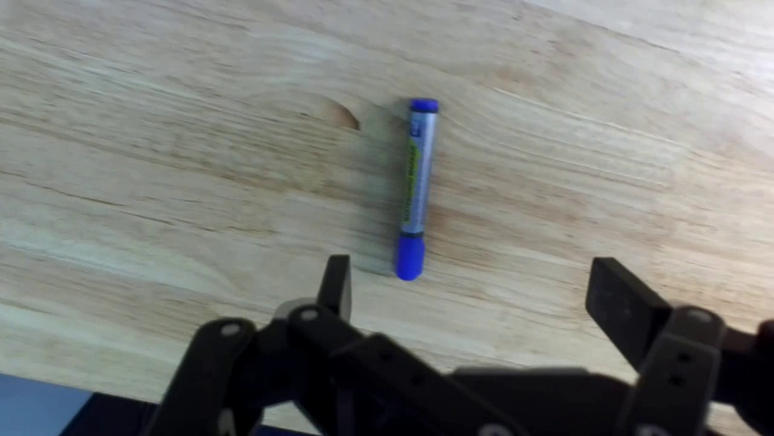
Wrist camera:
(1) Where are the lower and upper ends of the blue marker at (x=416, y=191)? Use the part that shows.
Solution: (x=406, y=280) and (x=426, y=98)
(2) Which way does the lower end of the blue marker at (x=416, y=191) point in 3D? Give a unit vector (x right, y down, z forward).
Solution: [-0.08, 0.92, 0.38]
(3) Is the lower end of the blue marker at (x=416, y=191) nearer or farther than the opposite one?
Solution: farther
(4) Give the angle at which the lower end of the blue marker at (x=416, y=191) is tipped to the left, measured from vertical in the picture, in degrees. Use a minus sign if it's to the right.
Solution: 6
